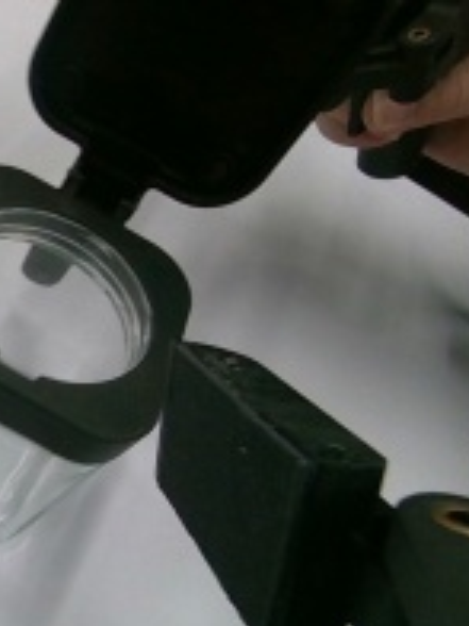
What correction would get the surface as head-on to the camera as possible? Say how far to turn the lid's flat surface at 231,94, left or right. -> Turn it 1° right.
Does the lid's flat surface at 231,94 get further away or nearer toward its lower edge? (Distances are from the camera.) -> Further away.
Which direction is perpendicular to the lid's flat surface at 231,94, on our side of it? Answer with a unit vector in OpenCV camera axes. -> x=-0.02, y=0.52, z=-0.86
